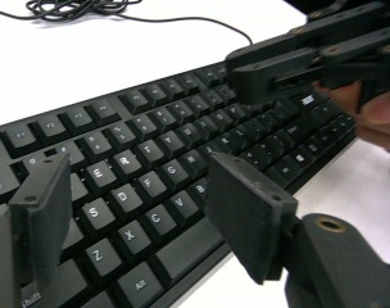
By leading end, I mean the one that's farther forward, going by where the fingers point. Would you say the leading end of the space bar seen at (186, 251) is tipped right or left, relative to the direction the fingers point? Right
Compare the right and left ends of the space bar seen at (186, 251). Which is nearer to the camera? The left end
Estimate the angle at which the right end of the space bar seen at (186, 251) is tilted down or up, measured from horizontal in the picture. 37° up
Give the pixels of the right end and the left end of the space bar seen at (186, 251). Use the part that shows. (216, 229) and (156, 274)
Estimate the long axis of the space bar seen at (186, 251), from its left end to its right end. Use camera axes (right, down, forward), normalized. [0.62, -0.32, 0.72]
